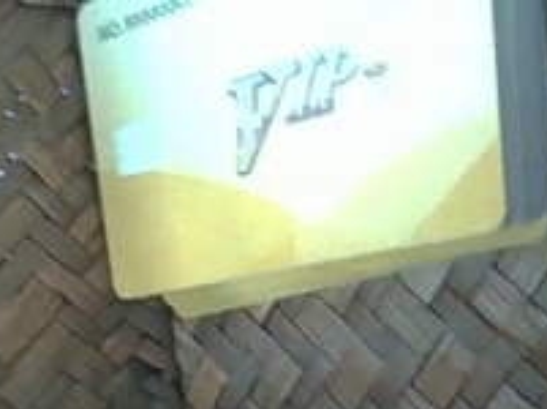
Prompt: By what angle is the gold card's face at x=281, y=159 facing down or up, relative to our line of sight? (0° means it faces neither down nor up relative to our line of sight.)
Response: 2° up

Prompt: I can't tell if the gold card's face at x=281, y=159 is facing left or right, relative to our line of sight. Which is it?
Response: left

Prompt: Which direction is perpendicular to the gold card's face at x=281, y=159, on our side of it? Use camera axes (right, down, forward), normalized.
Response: x=-0.61, y=0.00, z=-0.79

